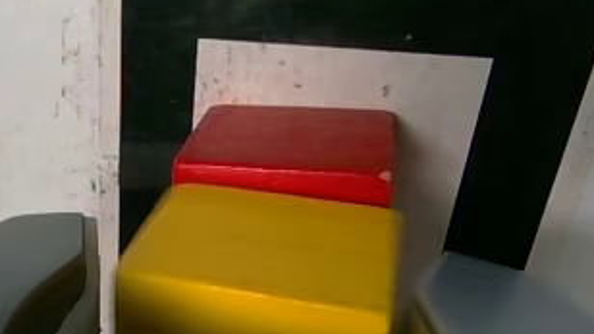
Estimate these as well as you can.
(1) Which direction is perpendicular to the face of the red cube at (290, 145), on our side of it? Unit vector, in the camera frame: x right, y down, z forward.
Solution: [0.08, -0.93, -0.36]
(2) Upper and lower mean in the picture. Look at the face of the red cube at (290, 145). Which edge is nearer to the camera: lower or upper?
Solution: the lower edge
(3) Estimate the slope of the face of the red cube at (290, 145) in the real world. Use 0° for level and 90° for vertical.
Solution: 89 degrees
